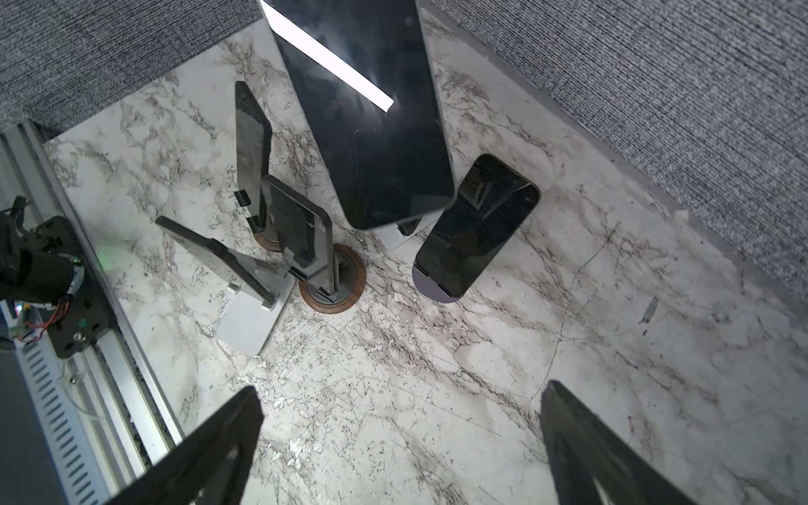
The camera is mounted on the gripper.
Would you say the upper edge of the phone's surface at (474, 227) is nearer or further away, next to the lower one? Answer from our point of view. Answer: nearer
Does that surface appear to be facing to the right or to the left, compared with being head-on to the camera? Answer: left
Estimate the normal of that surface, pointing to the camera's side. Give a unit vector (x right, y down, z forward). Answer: [-0.49, 0.27, -0.83]
